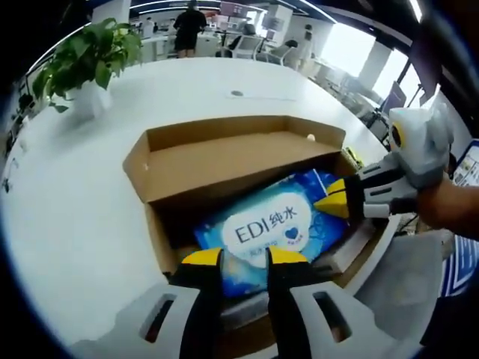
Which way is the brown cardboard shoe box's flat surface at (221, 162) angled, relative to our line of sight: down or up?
Up.
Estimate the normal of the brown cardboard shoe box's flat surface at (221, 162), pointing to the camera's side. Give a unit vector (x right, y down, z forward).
[-0.01, -0.86, -0.50]
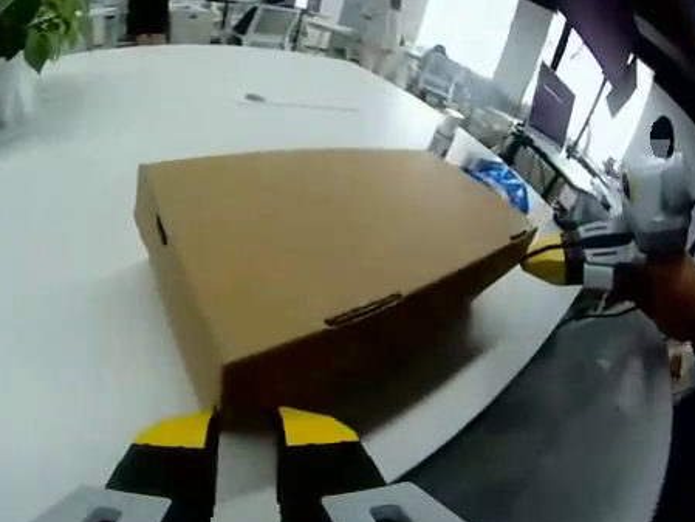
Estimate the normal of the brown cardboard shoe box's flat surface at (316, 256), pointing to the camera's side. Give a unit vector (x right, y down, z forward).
[0.29, -0.73, -0.62]
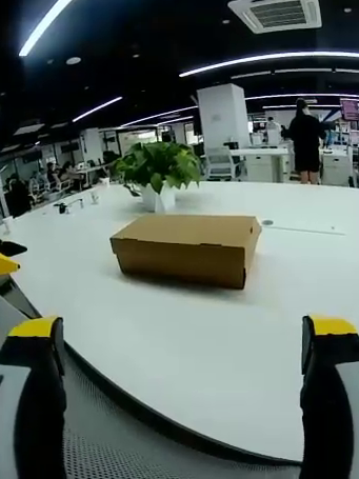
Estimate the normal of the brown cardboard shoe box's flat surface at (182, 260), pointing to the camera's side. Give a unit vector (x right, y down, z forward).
[-0.41, 0.43, -0.80]
